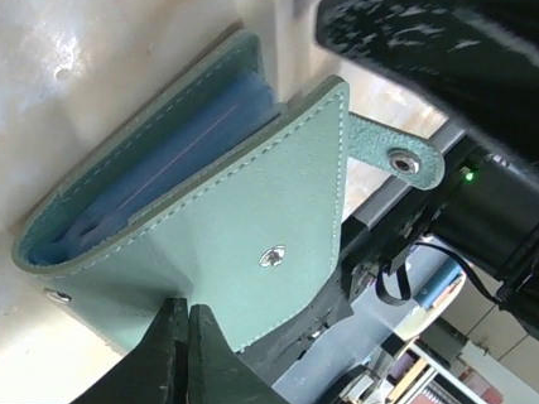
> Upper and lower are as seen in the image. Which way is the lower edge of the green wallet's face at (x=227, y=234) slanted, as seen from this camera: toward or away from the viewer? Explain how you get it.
Normal (right, down, forward): [0.55, 0.66, -0.51]
Result: Away.
